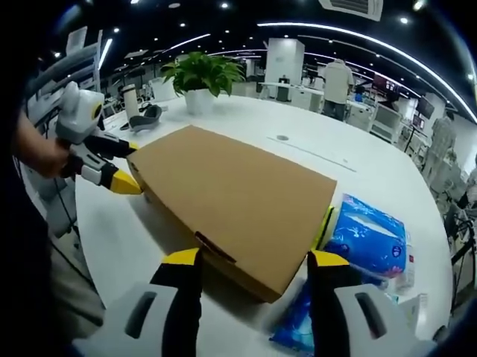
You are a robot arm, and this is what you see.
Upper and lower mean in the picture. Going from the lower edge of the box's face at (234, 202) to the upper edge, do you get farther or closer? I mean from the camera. Farther
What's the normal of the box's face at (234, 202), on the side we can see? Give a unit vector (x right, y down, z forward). [-0.01, -0.77, -0.63]
